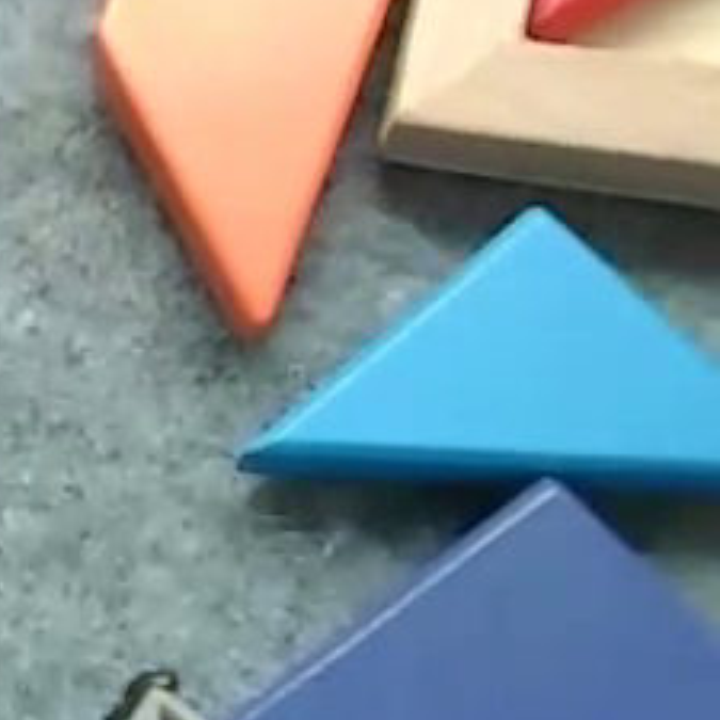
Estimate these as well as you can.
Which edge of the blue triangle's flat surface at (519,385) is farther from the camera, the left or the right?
Right.
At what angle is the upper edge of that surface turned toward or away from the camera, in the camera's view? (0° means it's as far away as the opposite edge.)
17° away.
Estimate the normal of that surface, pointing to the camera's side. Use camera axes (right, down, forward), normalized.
(0.16, -0.30, -0.94)
